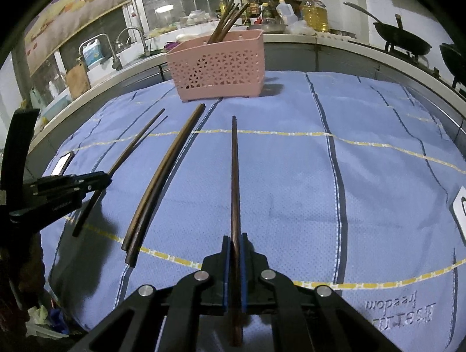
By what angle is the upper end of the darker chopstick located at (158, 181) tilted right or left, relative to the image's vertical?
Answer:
26 degrees right.
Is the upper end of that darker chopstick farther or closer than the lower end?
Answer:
Farther.
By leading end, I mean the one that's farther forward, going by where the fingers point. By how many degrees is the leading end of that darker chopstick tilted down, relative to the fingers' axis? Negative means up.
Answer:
-42
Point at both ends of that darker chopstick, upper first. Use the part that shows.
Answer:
(203, 103) and (125, 264)
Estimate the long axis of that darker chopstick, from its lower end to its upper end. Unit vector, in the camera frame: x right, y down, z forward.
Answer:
x=0.17, y=-0.76, z=0.63
